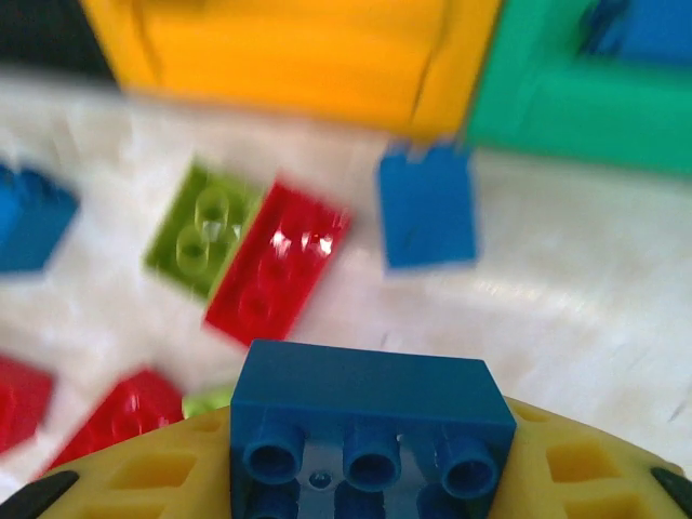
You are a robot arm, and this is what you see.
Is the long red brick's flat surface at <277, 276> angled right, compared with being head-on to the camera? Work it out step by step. Normal (right, down, forward): (-0.13, 0.04, -0.99)
Result: No
